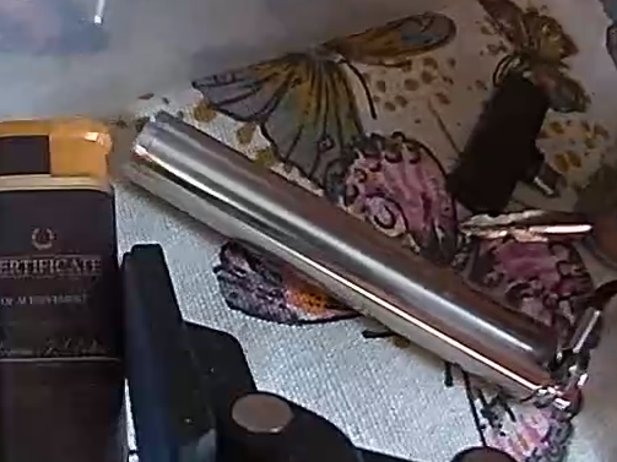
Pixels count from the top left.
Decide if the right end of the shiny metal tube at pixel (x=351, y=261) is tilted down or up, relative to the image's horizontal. down
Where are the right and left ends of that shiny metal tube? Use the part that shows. (x=562, y=382) and (x=136, y=138)
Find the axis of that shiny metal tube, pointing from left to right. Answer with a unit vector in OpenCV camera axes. [0.87, 0.50, 0.02]
